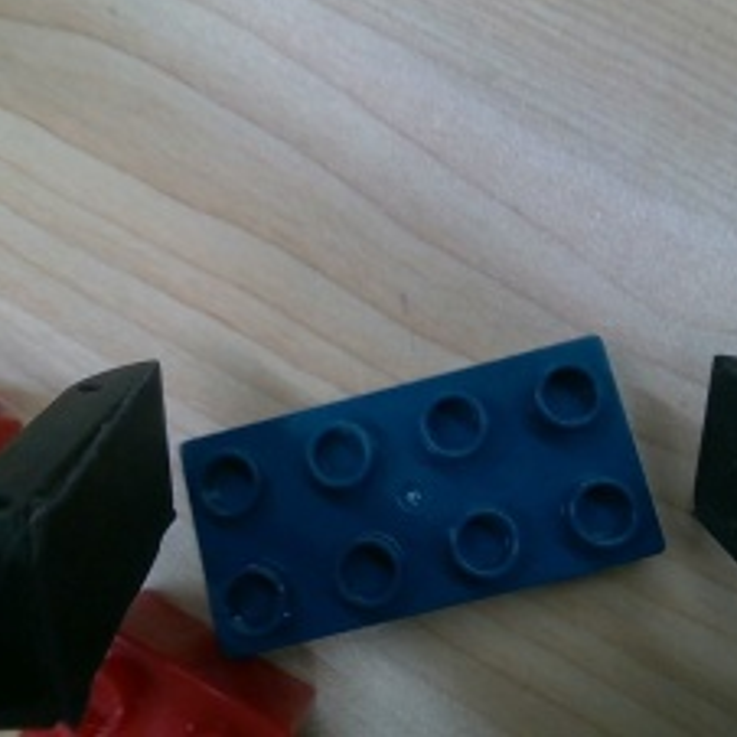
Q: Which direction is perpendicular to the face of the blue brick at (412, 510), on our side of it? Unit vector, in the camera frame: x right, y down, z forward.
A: [-0.08, -0.15, -0.98]
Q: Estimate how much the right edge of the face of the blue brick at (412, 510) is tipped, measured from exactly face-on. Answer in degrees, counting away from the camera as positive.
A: -1
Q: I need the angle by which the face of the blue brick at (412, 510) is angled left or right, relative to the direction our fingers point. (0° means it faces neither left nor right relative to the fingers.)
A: 5° left
